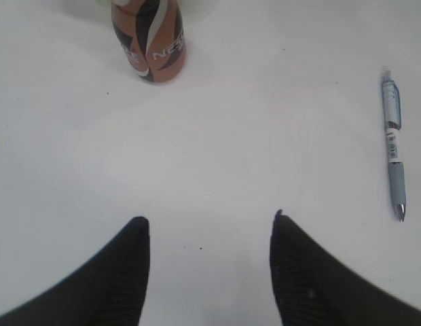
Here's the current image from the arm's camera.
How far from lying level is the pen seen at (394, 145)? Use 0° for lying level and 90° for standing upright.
0°
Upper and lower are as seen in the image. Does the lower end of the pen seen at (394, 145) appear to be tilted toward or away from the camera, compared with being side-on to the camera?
Toward
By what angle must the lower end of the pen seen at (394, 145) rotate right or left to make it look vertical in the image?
Turn it left by 4°
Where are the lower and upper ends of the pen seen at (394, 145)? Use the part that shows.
(399, 221) and (389, 70)
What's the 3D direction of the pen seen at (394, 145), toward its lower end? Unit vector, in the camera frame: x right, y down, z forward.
(-0.04, 0.99, -0.16)
